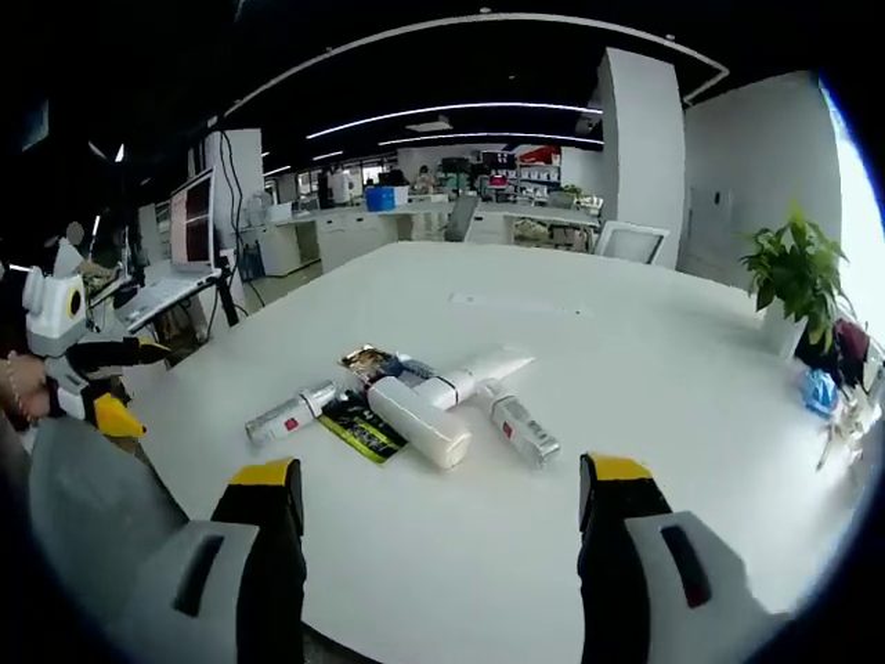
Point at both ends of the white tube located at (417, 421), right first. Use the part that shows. (465, 454) and (371, 386)
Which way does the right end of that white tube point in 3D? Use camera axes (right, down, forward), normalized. (0.74, 0.34, -0.58)
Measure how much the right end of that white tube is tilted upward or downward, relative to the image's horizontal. down by 36°
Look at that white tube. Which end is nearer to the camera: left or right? right
